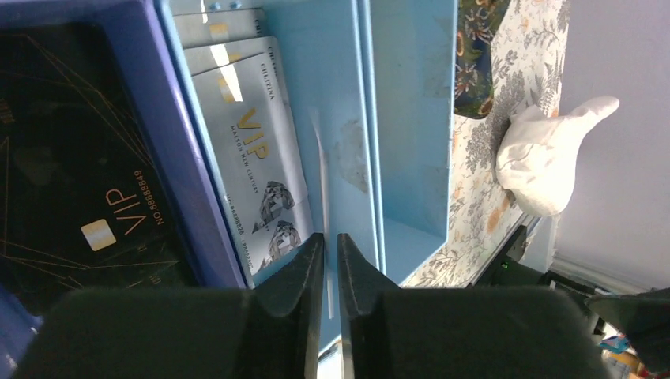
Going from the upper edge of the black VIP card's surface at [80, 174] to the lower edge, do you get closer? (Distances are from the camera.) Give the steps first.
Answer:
Normal (right, down, forward): (0.67, 0.19, -0.72)
Result: no
